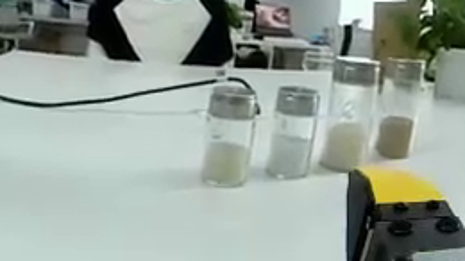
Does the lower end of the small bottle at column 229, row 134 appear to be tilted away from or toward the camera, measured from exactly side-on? away
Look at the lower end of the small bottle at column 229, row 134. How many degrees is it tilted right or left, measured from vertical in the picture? left by 7 deg
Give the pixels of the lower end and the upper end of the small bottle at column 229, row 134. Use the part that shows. column 222, row 186 and column 235, row 82
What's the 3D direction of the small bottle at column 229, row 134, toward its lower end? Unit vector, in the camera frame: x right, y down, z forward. [-0.10, 0.97, 0.24]
